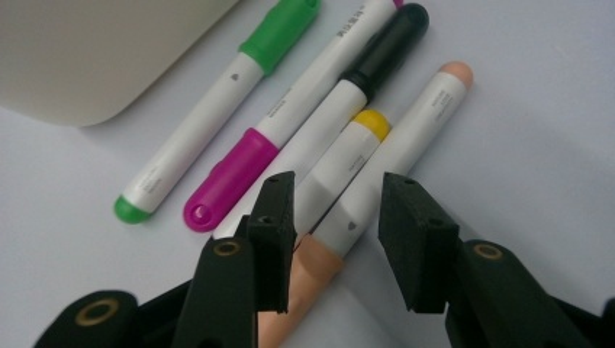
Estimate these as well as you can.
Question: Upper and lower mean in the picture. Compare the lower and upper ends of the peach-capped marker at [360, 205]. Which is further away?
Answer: upper

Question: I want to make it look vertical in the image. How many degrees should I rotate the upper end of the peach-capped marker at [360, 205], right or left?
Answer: turn it 35° left

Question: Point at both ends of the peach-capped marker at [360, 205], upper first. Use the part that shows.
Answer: [461, 61] and [259, 346]

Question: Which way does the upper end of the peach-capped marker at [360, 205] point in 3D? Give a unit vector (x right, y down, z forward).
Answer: [0.59, -0.80, 0.13]

